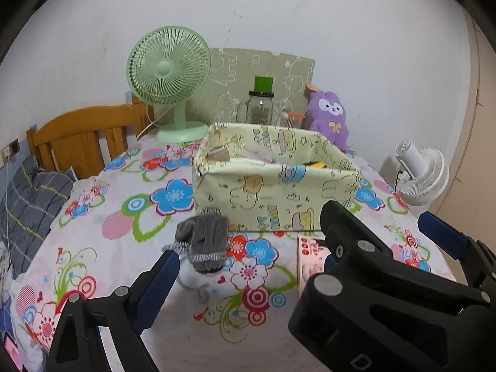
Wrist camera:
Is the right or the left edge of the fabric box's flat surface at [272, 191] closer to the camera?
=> the left edge
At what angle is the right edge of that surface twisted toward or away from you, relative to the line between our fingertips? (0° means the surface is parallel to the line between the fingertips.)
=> away from me by 5 degrees
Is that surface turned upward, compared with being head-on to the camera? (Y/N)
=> N
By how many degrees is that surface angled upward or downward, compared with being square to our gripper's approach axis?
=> downward by 23 degrees
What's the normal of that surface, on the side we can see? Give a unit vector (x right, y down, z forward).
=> [0.09, 0.57, -0.82]
